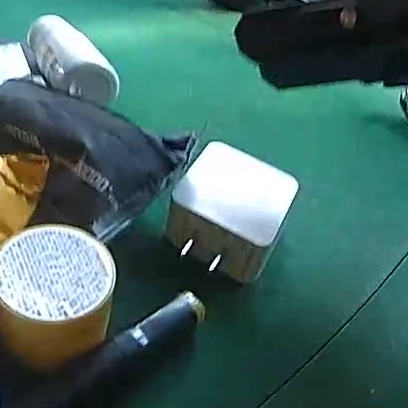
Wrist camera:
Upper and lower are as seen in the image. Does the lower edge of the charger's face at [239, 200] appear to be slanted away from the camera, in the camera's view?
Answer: No.
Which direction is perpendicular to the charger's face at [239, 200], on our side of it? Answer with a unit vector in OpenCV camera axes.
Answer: x=0.20, y=-0.74, z=-0.64
